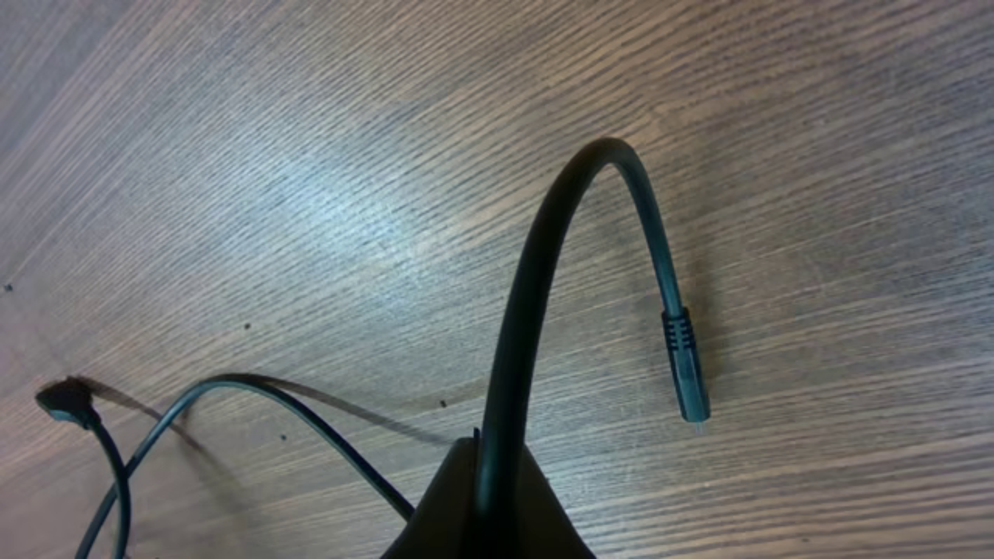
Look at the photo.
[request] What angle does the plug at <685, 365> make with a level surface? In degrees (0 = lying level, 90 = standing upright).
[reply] 2 degrees
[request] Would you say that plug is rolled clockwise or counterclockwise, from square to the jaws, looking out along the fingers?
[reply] Counterclockwise
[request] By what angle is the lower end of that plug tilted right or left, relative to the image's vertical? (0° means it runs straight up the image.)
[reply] Right by 12 degrees
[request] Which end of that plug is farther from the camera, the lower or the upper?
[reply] The lower end
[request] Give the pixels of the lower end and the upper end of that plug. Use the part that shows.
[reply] <698, 423> and <674, 309>
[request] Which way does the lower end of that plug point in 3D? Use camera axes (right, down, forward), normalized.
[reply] (0.28, 0.93, 0.24)
